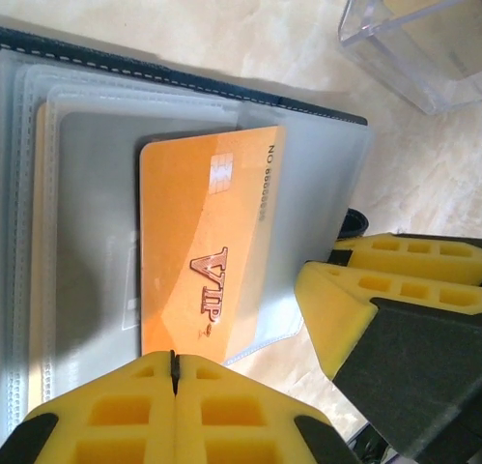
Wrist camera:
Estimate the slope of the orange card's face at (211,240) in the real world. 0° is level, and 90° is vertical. 2°
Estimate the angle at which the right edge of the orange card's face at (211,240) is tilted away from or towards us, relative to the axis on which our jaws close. away from us by 38°
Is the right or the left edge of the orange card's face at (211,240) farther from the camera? the right edge
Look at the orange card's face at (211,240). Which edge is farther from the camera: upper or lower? the lower edge
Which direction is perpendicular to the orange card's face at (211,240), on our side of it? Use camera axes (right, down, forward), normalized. [0.73, 0.32, -0.60]
